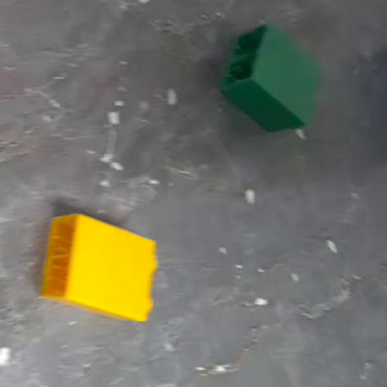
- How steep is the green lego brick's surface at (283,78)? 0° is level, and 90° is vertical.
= 2 degrees
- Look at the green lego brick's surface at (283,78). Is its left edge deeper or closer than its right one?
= Closer
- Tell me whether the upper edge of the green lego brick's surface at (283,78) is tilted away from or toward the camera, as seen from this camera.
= Away from the camera
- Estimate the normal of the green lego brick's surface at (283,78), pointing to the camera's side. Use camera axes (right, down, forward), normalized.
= [0.78, -0.10, -0.62]
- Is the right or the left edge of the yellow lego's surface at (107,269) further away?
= The right edge
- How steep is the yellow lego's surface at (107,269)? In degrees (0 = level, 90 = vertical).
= 2 degrees
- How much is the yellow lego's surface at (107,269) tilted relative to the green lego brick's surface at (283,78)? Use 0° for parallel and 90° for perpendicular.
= 1 degree
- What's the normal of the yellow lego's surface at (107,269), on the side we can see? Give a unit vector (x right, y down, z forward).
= [0.79, -0.10, -0.60]
